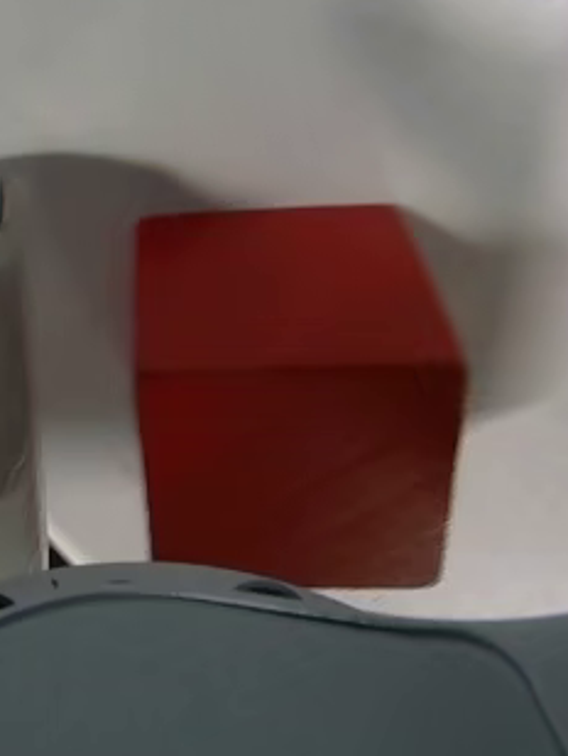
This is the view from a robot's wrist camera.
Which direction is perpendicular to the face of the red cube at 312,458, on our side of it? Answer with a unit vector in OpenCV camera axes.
(0.14, 0.55, -0.82)

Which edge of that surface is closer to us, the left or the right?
Left.

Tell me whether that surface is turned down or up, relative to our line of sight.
Down.

